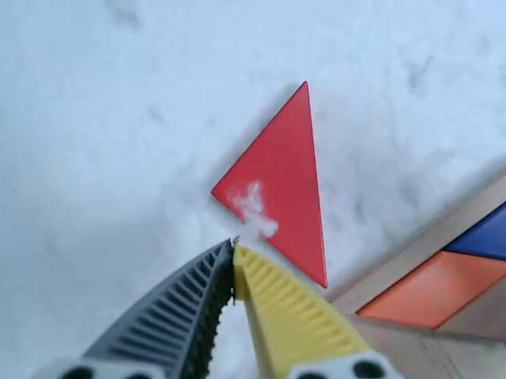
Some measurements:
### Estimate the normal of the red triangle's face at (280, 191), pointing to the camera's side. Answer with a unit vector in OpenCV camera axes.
[0.01, -0.05, -1.00]

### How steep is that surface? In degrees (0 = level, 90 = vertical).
1 degree

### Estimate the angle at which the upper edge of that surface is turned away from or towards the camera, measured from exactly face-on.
3 degrees away from the camera

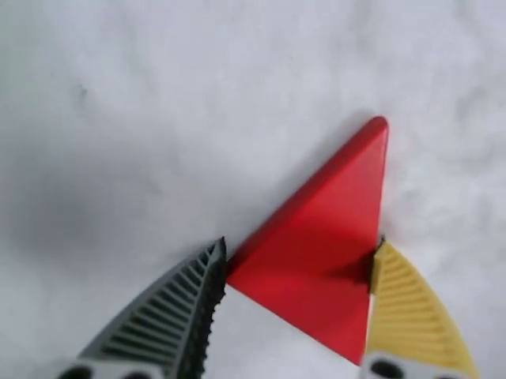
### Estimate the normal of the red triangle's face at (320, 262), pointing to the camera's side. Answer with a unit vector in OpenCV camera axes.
[0.01, 0.42, -0.91]

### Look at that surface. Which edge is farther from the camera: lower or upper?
the lower edge

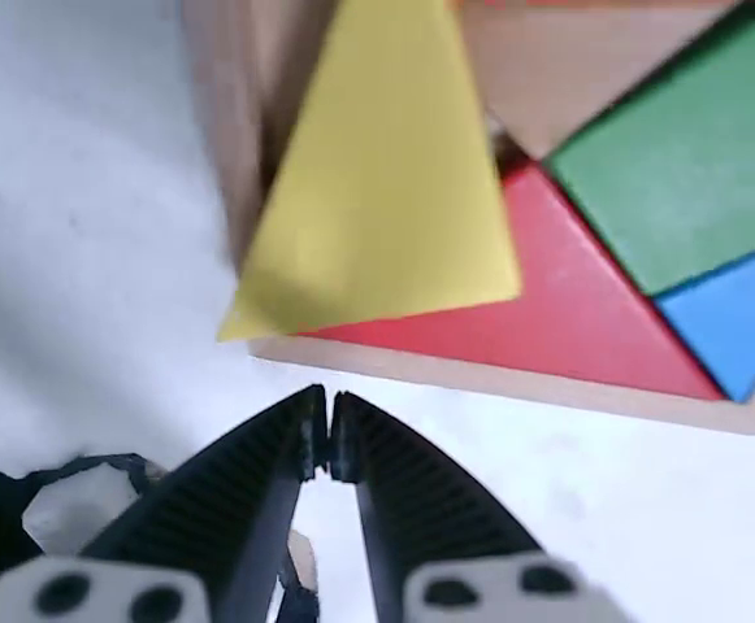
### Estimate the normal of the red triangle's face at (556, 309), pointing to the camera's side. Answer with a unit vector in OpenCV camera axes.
[-0.23, 0.63, -0.74]

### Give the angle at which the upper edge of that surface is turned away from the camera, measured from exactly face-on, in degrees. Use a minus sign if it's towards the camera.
-39

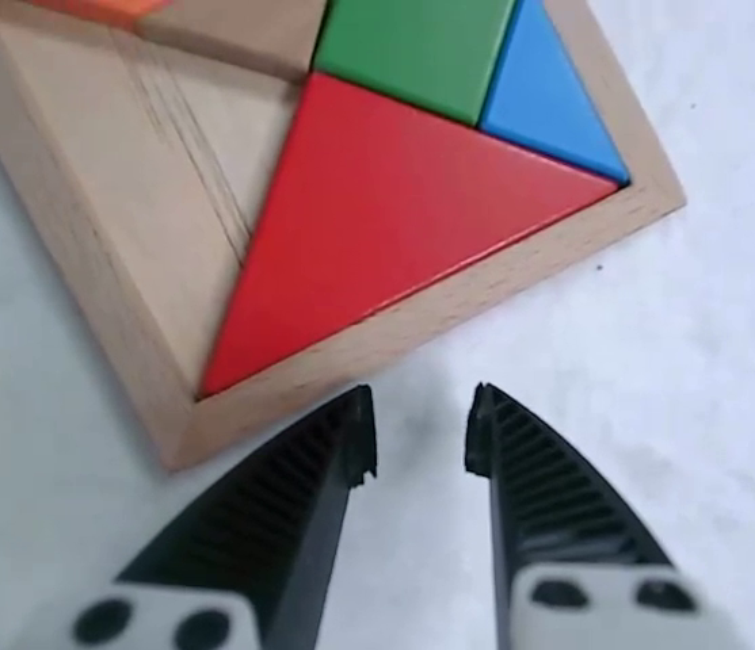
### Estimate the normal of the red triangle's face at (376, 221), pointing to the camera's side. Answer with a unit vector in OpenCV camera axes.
[0.04, 0.02, -1.00]

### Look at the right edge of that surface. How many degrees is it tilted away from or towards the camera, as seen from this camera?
2 degrees away from the camera

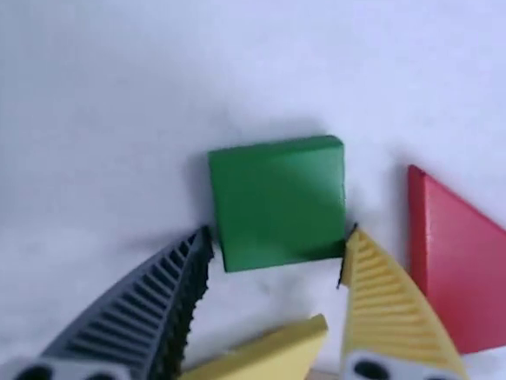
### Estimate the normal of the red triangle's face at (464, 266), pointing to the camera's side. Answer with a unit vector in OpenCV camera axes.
[0.13, 0.35, -0.93]

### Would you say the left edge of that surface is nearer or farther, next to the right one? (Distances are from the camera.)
nearer

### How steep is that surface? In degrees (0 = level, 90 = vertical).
2 degrees

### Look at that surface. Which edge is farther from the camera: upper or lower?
the lower edge

